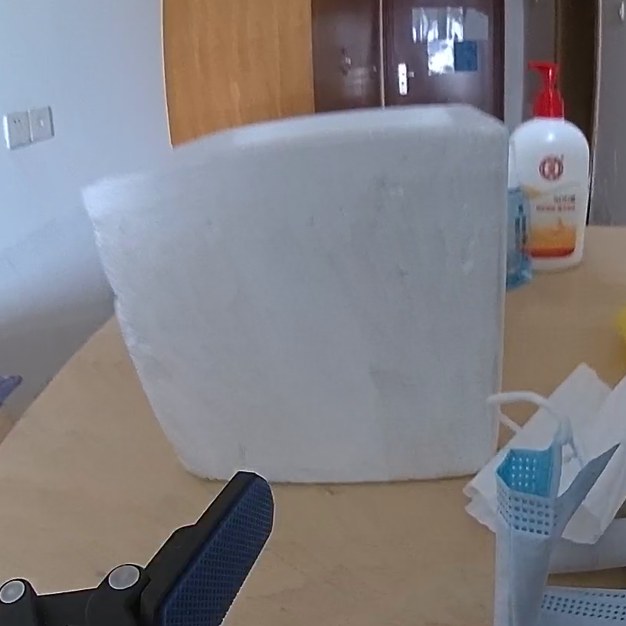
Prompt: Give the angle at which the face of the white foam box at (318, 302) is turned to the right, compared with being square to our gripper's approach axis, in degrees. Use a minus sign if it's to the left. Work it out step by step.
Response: Normal (right, down, forward): x=-0.20, y=0.47, z=-0.86
Fingers: x=0.31, y=-0.21, z=0.93
Result: 5

